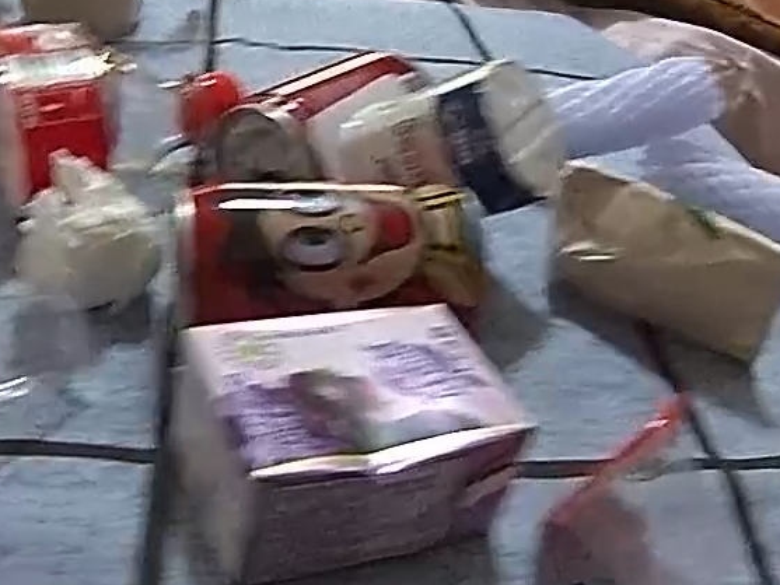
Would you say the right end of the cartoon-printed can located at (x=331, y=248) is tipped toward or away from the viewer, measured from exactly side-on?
away from the viewer

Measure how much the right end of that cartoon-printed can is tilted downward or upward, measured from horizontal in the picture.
2 degrees upward

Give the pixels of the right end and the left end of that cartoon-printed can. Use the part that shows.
(x=486, y=244) and (x=177, y=255)

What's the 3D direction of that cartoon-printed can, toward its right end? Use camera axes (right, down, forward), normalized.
(0.95, -0.04, 0.30)

